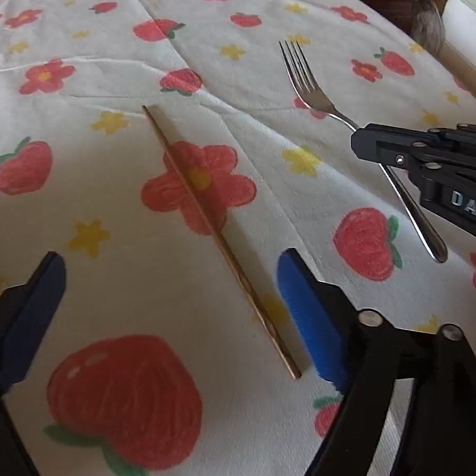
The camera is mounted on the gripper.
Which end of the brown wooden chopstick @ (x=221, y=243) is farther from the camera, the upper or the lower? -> upper
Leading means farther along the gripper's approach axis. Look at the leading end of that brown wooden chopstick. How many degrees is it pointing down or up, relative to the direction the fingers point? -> 37° up
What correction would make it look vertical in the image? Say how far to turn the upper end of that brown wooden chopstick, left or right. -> turn it 30° right
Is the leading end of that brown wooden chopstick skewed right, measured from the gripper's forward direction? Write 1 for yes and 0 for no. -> 0
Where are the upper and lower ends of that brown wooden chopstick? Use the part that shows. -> (x=142, y=106) and (x=298, y=378)
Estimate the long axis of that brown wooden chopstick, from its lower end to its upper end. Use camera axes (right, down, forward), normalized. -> (-0.50, -0.82, 0.29)
